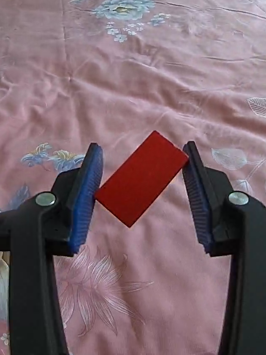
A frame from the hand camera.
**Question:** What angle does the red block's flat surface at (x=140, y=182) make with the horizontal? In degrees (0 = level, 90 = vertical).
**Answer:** 20 degrees

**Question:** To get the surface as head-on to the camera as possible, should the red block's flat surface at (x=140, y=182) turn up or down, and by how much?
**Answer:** turn it 7 degrees down

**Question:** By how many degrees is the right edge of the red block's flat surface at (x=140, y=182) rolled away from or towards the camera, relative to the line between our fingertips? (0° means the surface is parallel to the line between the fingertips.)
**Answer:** 2 degrees away from the camera

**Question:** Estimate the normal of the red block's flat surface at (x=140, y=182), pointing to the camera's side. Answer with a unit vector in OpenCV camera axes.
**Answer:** x=0.01, y=-0.14, z=-0.99

